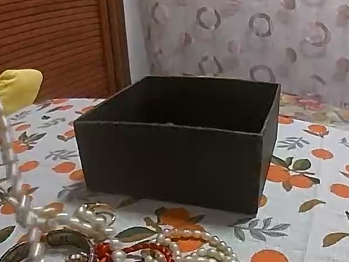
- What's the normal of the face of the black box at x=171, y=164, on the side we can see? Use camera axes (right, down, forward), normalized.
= (-0.34, 0.39, -0.86)
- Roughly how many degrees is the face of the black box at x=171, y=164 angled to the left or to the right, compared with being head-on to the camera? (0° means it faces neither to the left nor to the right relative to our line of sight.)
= left by 23 degrees
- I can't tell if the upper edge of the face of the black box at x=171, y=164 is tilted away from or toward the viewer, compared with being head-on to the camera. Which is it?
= toward
